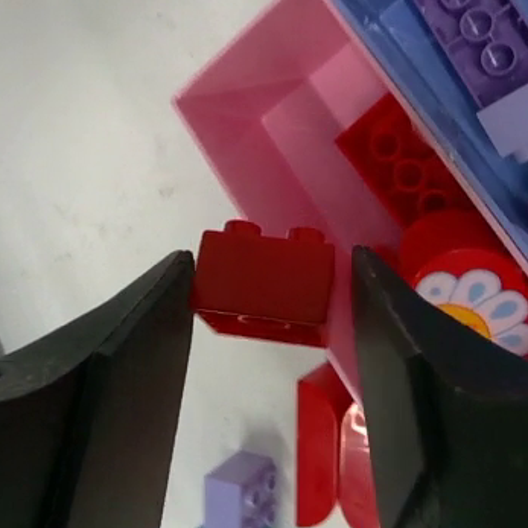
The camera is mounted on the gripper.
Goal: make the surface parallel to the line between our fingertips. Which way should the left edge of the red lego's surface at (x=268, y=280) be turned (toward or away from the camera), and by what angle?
turn it 2° toward the camera
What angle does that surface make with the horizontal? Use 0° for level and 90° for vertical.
29°
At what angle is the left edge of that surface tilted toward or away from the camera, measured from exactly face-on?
4° away
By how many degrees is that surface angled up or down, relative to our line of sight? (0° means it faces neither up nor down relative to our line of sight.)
9° up
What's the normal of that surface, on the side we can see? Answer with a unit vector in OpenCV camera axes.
x=-0.08, y=-0.18, z=-0.98
